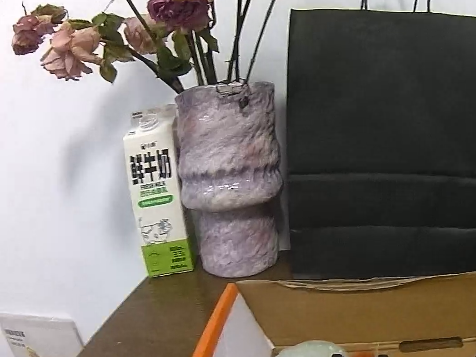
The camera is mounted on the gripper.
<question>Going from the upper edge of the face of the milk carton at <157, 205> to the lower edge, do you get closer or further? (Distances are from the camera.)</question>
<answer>further</answer>
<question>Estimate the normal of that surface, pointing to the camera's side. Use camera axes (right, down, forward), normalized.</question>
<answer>x=-0.03, y=0.13, z=-0.99</answer>
